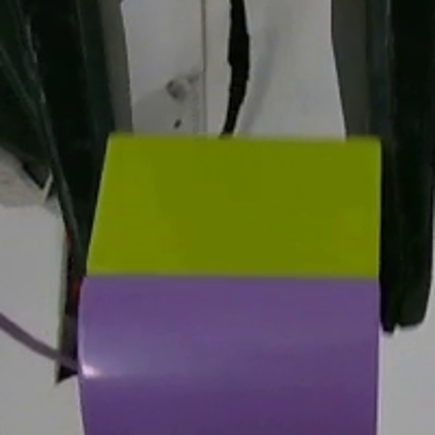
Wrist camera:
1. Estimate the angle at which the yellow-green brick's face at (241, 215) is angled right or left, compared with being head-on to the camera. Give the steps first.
Normal (right, down, forward): [-0.14, -0.57, -0.81]
Result: 8 degrees left
